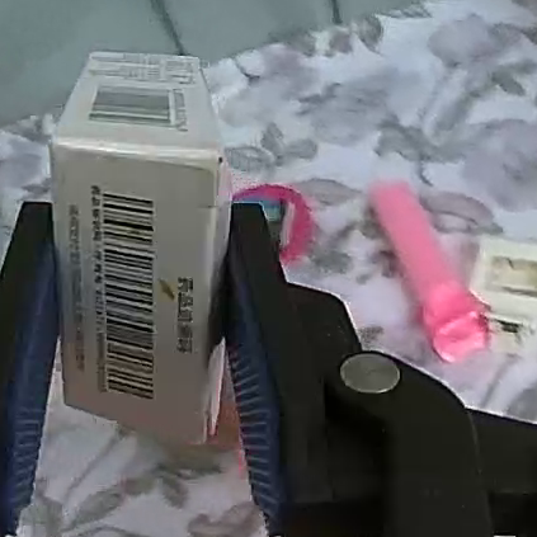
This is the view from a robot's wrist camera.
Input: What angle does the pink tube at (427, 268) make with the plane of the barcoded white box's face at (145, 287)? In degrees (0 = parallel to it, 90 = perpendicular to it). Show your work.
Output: Ends: lower (470, 358); upper (382, 179)
Axis, upper to lower (right, down, forward): x=0.21, y=0.71, z=-0.67
Other normal: x=-0.12, y=0.56, z=-0.82
Result: 68 deg
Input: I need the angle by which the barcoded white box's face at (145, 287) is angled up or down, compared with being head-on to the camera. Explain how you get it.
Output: Normal (right, down, forward): x=-0.12, y=0.56, z=-0.82
Result: down by 37 deg
